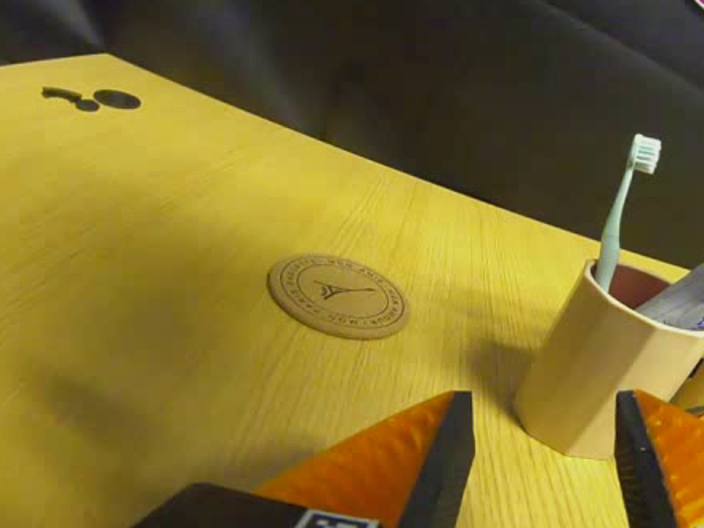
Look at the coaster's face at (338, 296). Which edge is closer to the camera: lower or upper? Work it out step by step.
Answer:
Normal (right, down, forward): (0.29, -0.82, -0.50)
Result: Lower
